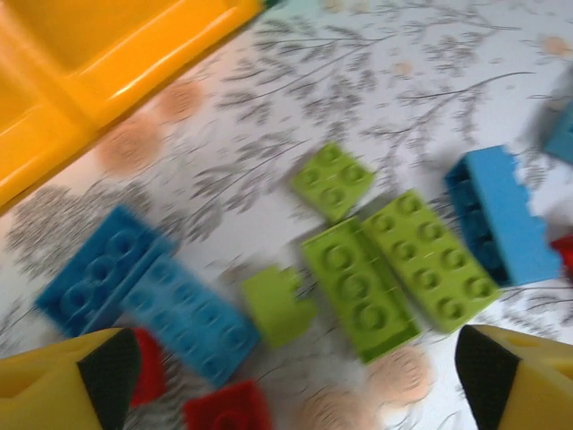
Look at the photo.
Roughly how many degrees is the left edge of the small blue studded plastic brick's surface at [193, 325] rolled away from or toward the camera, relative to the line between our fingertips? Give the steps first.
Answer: Normal (right, down, forward): (-0.06, -0.30, -0.95)
Line between the fingertips: (1.00, -0.02, -0.02)
Result: Away by 2 deg
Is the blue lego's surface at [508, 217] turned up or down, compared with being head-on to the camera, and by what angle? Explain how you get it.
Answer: Normal (right, down, forward): (-0.08, -0.28, -0.96)
Result: Up by 18 deg
